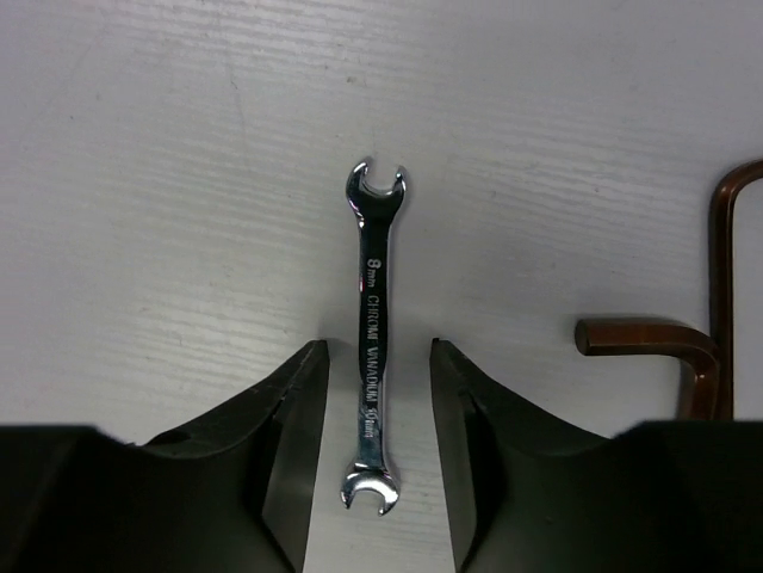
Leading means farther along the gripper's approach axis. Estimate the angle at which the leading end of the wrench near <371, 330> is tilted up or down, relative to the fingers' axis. 59° up
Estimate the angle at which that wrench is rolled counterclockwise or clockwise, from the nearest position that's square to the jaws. 2° clockwise
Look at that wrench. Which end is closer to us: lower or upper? The upper end
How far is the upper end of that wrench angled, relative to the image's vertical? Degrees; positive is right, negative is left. 1
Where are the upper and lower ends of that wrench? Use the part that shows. <373, 158> and <369, 515>
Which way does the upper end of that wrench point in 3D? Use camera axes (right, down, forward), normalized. x=0.02, y=-0.95, z=-0.30
